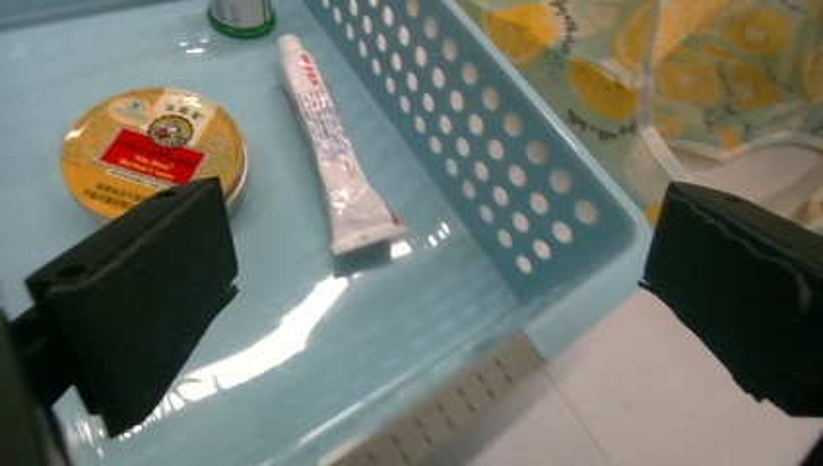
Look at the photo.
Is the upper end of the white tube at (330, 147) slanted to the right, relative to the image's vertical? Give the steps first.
Ends: upper (285, 36); lower (370, 246)
Result: no

